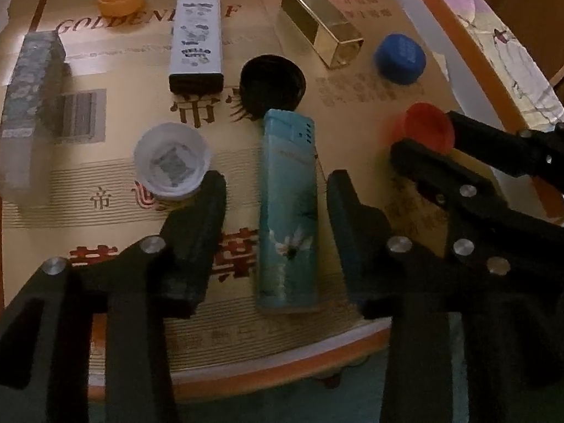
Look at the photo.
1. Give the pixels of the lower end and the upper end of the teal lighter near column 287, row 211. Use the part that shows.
column 285, row 312 and column 288, row 109
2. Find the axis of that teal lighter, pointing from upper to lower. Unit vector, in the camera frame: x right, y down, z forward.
(-0.02, 0.97, -0.25)
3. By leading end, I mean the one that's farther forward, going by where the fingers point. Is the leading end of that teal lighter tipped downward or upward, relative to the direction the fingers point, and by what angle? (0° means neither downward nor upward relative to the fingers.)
40 deg up
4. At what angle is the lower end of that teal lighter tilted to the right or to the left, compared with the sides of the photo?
1 deg left
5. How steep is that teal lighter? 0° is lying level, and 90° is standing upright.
4 deg
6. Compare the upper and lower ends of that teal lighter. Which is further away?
Upper
